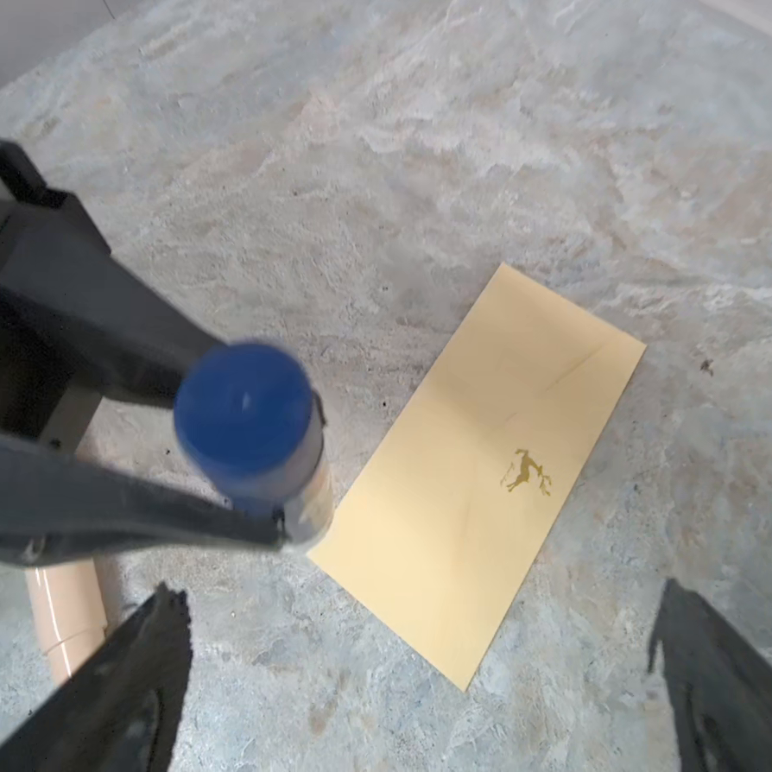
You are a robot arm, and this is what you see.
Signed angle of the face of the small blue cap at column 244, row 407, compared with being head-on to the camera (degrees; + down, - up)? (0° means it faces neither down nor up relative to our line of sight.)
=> -14
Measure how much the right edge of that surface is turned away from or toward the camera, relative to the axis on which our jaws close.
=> away by 2°
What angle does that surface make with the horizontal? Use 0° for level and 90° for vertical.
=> 8°
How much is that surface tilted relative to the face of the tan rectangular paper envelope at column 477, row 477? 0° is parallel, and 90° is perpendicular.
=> 8°
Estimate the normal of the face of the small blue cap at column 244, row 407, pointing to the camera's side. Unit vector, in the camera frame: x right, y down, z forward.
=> (0.00, -0.26, -0.97)
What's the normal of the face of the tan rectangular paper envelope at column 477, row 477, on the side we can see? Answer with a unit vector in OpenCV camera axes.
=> (-0.12, -0.34, -0.93)
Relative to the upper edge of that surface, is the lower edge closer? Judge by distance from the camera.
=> yes
